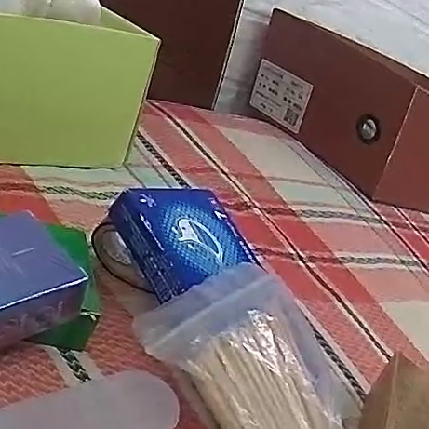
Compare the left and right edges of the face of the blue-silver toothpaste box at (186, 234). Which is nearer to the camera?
Left.

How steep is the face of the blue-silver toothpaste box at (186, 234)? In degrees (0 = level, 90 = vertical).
17 degrees.

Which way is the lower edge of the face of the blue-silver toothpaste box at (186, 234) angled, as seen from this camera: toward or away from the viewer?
Toward.

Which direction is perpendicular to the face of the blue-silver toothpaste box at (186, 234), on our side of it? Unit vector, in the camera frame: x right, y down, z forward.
(0.52, -0.65, -0.55)

